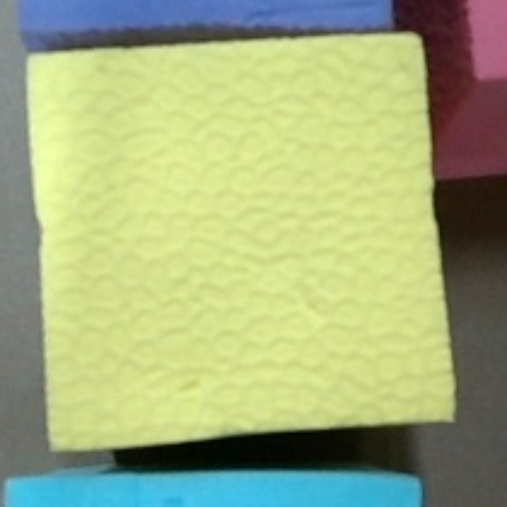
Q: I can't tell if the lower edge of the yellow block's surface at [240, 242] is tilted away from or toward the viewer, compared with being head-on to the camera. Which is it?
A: toward the viewer
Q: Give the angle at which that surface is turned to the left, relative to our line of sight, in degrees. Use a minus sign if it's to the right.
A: 0
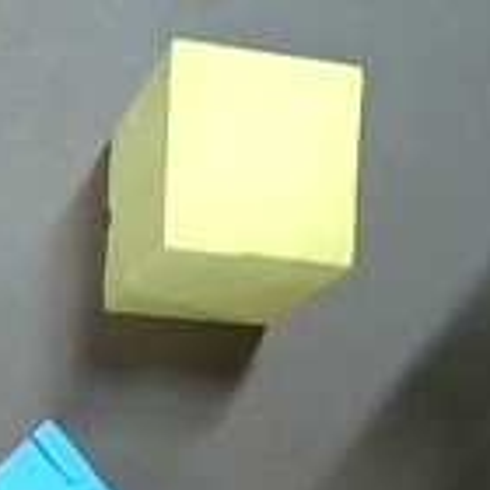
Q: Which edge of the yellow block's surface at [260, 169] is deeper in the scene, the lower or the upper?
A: the upper edge
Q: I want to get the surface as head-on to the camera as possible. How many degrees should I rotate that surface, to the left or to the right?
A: turn it to the left by 23 degrees
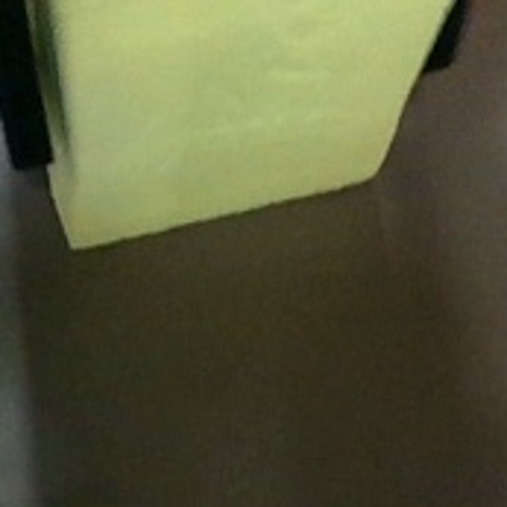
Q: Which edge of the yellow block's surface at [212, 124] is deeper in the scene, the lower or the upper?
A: the lower edge
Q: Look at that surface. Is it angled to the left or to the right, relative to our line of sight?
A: to the right
